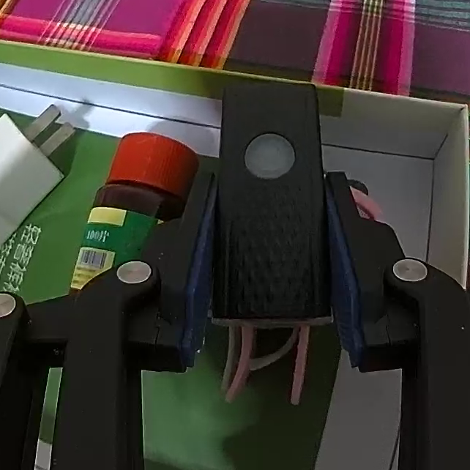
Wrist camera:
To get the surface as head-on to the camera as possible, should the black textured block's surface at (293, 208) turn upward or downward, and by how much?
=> turn it down by 19°
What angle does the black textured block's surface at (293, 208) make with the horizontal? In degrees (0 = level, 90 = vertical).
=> 1°
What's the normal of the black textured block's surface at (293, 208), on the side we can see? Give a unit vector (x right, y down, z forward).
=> (-0.14, -0.28, -0.95)
